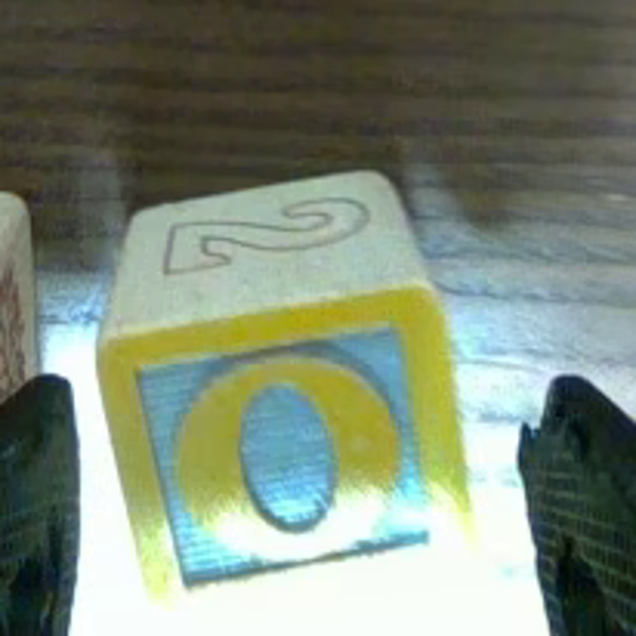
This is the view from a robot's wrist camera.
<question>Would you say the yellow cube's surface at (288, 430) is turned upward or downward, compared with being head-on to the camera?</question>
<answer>downward</answer>
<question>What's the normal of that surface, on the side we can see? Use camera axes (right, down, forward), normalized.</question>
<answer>x=0.06, y=0.39, z=-0.92</answer>
